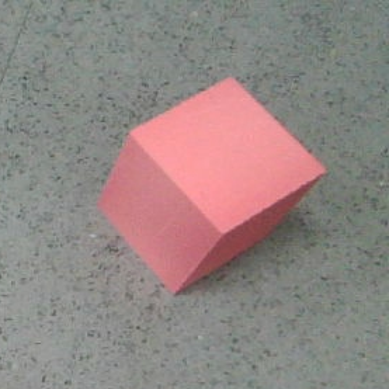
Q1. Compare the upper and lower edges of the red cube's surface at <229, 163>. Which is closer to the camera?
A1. lower

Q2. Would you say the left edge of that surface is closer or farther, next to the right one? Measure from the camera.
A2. closer

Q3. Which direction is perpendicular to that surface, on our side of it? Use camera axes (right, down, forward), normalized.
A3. [0.34, -0.53, -0.78]

